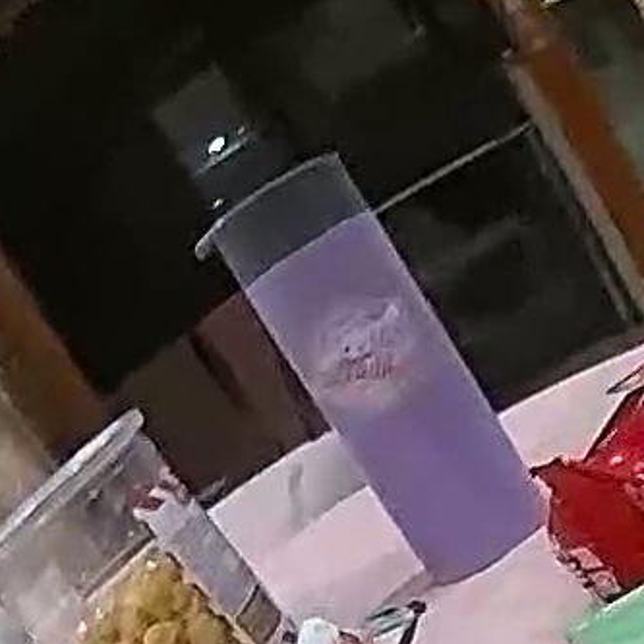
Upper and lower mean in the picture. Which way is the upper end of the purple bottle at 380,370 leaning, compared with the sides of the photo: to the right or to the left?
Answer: Left
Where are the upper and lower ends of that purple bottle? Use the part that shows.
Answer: 266,184 and 497,559
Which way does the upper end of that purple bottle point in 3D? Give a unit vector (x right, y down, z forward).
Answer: [-0.54, -0.84, 0.02]
